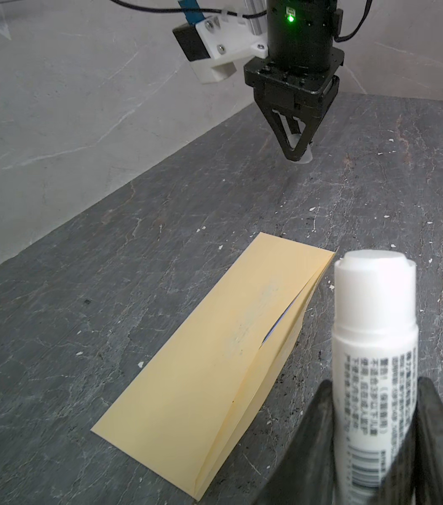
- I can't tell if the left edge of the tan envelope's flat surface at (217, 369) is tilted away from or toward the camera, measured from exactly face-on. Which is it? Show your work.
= Normal (right, down, forward): (-0.41, -0.67, -0.62)
Result: away
